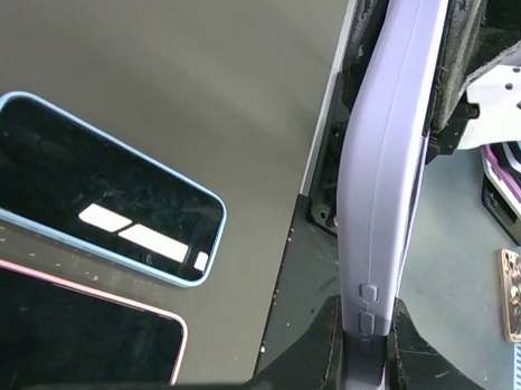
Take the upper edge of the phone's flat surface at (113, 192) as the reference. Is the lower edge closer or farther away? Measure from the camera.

closer

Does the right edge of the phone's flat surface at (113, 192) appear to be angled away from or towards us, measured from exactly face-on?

away

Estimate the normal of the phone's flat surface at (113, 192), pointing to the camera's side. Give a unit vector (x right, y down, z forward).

x=0.57, y=-0.24, z=-0.79

